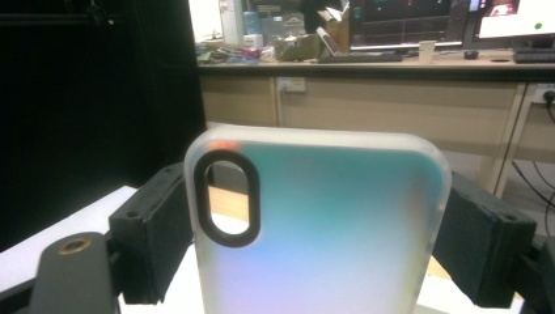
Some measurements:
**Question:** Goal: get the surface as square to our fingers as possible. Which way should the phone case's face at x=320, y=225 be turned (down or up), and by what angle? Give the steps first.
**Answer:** Normal (right, down, forward): x=-0.07, y=0.36, z=-0.93
Fingers: x=0.00, y=-0.31, z=0.95
Result: turn it up by 3 degrees

